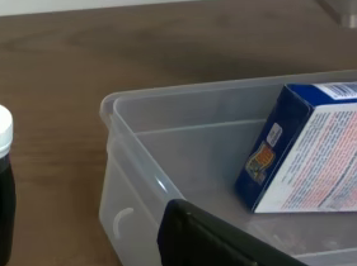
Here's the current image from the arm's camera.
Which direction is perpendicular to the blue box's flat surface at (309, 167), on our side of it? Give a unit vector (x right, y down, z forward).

[0.35, 0.65, -0.67]

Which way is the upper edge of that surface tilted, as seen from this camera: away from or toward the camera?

Toward the camera.

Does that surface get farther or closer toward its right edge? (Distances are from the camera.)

Farther.

